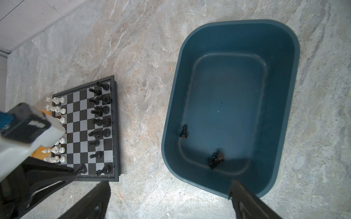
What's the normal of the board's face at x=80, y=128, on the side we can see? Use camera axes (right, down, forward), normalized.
(-0.28, -0.15, -0.95)
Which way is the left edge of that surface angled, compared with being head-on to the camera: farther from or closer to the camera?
farther
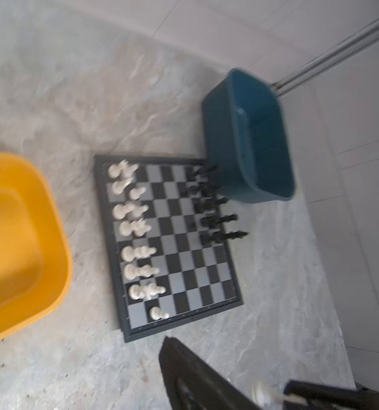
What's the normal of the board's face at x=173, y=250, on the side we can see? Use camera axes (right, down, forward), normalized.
(0.77, -0.25, -0.59)
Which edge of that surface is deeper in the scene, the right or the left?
right
